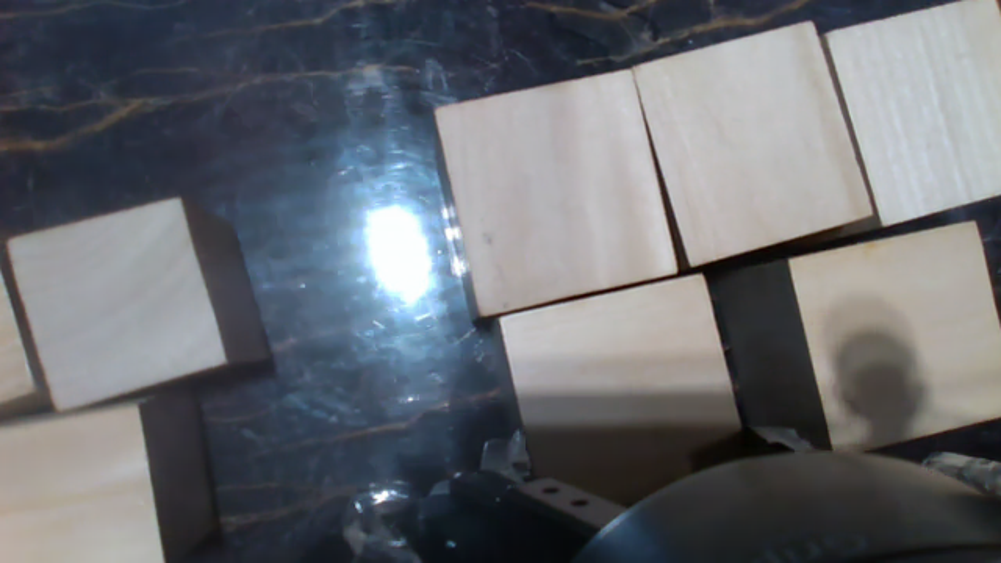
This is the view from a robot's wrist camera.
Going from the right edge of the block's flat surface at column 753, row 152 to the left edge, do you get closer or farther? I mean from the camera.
closer
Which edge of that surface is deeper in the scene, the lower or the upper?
upper
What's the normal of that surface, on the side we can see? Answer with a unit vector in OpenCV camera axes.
(0.08, -0.07, -0.99)
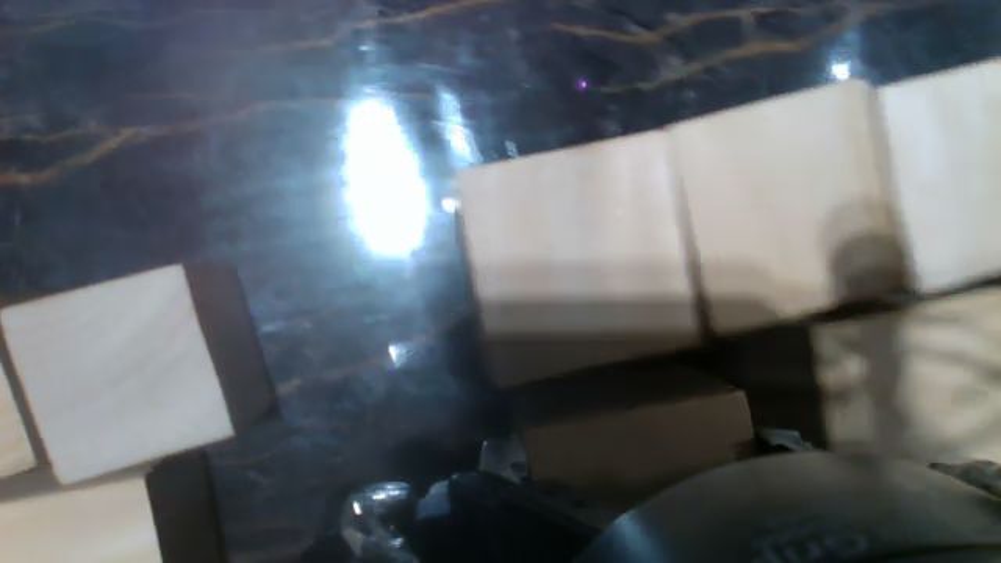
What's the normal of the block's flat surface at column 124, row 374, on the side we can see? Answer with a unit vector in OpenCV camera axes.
(0.11, 0.06, -0.99)
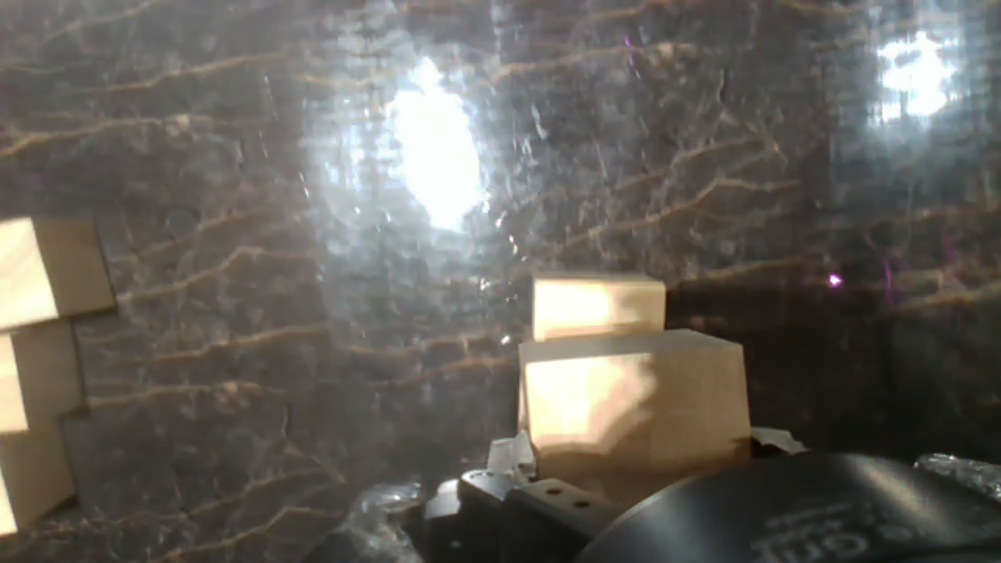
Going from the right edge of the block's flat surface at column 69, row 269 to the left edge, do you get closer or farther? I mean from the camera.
closer
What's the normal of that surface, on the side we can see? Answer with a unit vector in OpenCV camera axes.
(0.98, -0.21, -0.03)
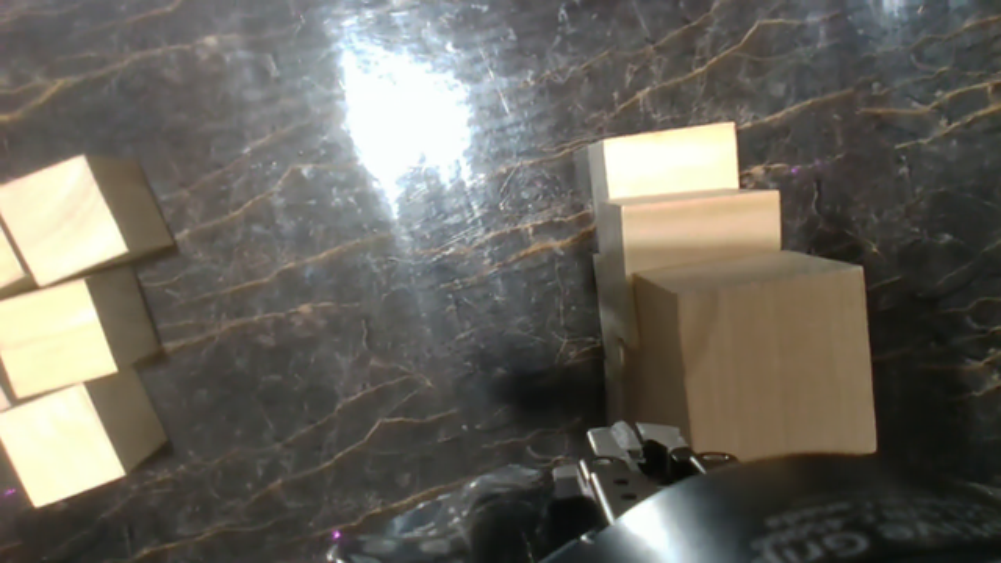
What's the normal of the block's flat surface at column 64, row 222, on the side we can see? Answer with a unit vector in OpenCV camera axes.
(0.02, 0.14, -0.99)
